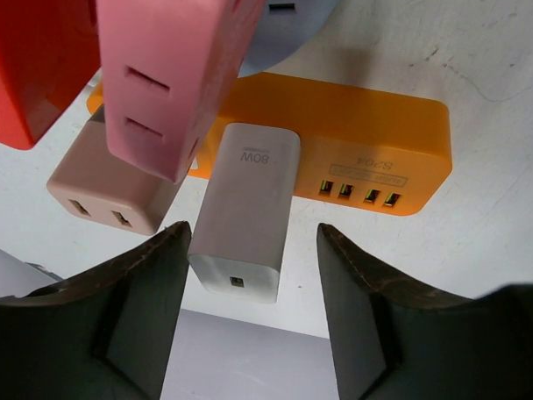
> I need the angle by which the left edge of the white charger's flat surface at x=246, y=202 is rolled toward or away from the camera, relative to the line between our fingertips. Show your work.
Normal (right, down, forward): [-0.03, -0.45, -0.89]
Line between the fingertips: [1.00, 0.00, -0.01]
Result: Away from the camera by 2 deg.
